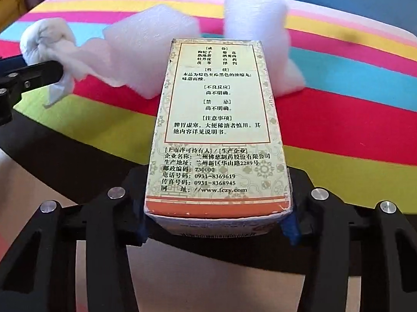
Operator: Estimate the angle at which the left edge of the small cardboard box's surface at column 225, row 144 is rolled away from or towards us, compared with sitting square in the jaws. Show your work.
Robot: Normal (right, down, forward): x=-0.02, y=-0.43, z=-0.90
Line between the fingertips: x=1.00, y=0.01, z=-0.04
Result: towards by 1 degree
